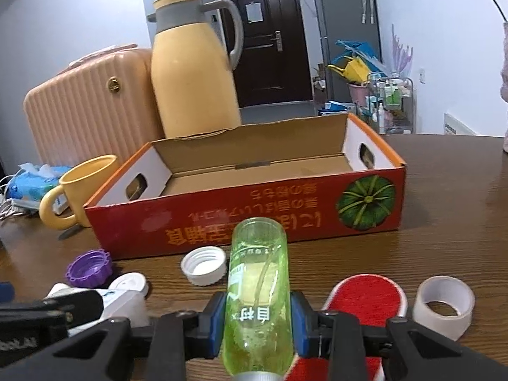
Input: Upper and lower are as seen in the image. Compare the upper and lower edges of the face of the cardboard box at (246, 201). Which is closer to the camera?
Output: The upper edge
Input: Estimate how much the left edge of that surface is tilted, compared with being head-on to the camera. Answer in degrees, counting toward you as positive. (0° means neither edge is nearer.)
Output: -3
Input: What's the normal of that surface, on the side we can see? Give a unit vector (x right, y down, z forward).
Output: [-0.03, 0.48, -0.88]
